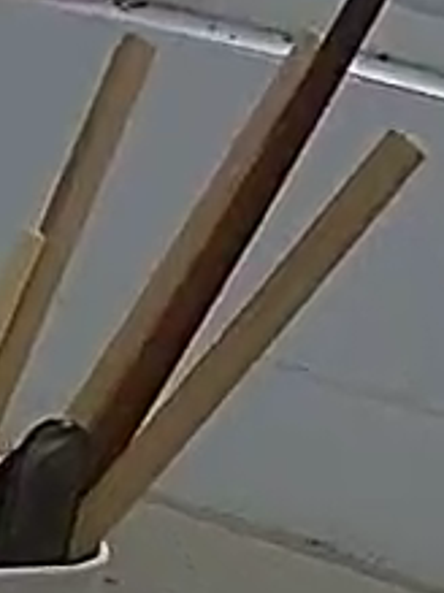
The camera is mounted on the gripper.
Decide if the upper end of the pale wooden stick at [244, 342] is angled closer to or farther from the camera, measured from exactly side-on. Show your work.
Ends: upper [411, 140]; lower [73, 542]
Axis, lower to upper (right, down, forward): [0.62, -0.75, -0.23]
Result: Closer
